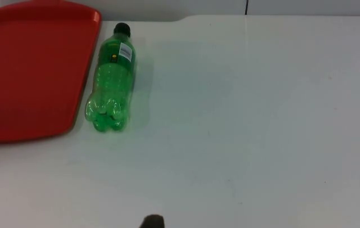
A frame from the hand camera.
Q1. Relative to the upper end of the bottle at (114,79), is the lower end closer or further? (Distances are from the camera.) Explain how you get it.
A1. Ends: lower (104,132); upper (123,23)
Axis, upper to lower (right, down, forward): x=-0.03, y=0.80, z=-0.60
Result: Closer.

